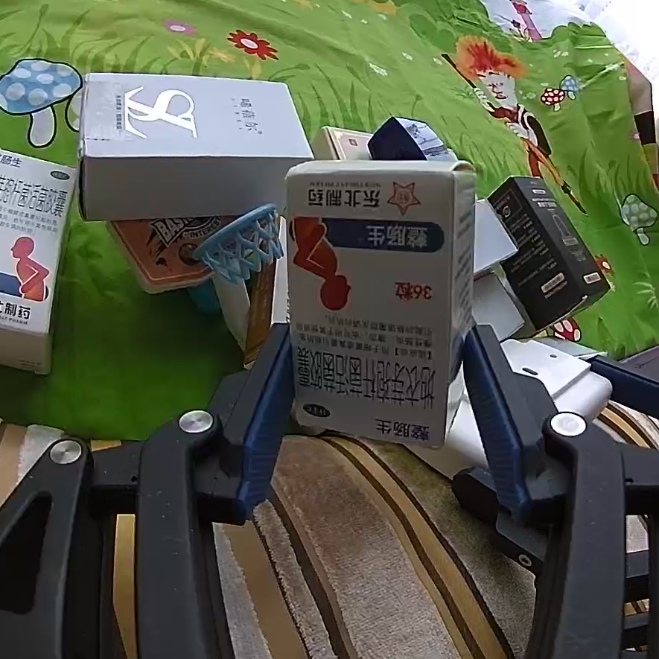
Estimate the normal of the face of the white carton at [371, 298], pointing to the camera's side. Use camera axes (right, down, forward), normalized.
[-0.33, 0.35, -0.88]
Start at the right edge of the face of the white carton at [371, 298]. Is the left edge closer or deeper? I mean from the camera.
Deeper.
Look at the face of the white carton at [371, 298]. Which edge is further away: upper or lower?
The lower edge.
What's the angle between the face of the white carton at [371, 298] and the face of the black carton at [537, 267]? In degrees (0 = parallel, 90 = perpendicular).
36 degrees.
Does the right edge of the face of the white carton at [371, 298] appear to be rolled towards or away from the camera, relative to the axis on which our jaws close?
Towards the camera.
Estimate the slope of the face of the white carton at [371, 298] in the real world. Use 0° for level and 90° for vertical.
66 degrees.
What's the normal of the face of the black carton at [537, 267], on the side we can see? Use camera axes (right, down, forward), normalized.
[-0.82, 0.17, -0.55]
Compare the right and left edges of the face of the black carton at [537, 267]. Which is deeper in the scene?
The left edge.
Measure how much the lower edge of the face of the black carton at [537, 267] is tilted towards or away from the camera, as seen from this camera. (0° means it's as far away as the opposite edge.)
Away from the camera by 7 degrees.
